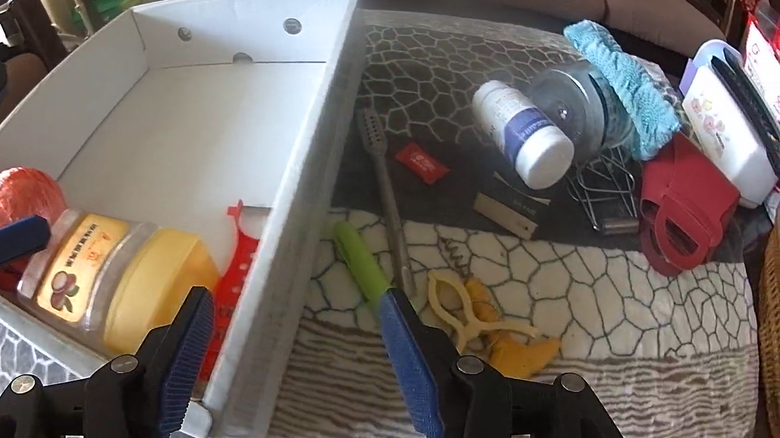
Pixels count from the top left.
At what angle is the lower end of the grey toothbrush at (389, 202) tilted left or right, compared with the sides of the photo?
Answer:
Right by 12 degrees.
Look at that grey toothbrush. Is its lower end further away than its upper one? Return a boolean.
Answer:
False
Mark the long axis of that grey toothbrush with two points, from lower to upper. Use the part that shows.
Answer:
(408, 298) and (366, 107)
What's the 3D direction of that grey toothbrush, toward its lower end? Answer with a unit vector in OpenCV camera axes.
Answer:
[0.17, 0.82, -0.55]
